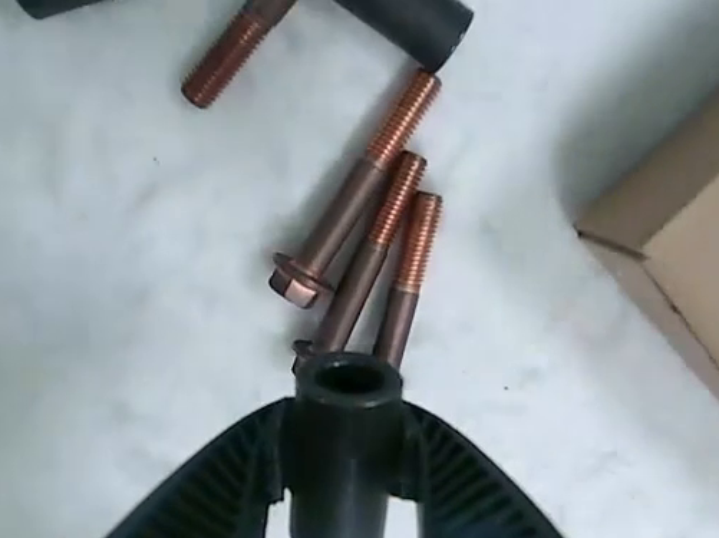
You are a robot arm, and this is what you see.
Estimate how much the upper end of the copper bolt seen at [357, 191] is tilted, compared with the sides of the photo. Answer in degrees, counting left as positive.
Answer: -33
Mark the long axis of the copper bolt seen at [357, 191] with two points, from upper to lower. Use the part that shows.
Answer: [432, 74] and [287, 299]
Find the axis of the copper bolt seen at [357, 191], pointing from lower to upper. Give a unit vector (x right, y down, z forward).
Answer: (0.55, -0.83, -0.11)
